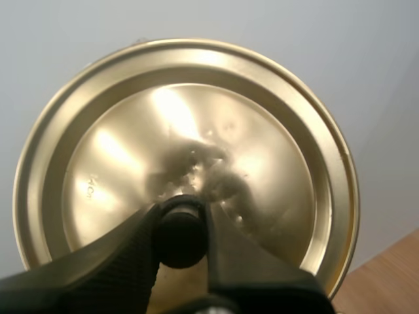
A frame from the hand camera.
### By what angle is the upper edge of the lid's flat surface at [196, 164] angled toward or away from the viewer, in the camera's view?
7° toward

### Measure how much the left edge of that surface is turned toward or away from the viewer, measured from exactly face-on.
3° away

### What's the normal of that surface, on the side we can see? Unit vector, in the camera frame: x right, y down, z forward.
x=0.01, y=0.09, z=-1.00

